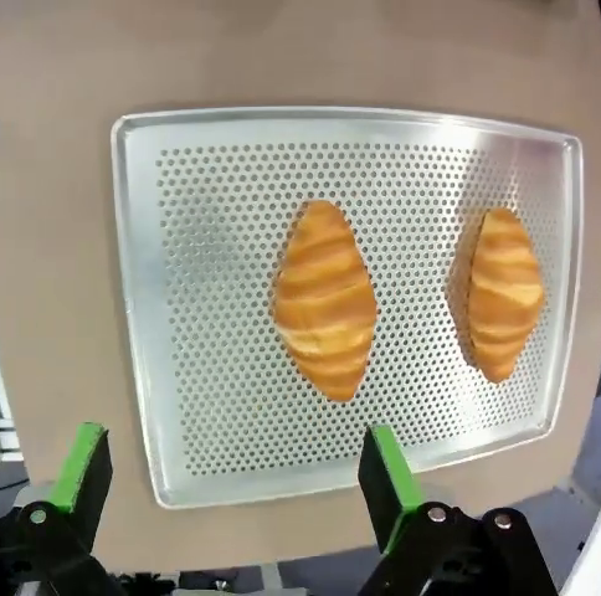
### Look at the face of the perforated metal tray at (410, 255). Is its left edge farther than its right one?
no

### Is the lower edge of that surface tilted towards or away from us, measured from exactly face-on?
away

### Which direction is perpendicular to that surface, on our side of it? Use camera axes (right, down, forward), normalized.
x=0.23, y=0.22, z=-0.95

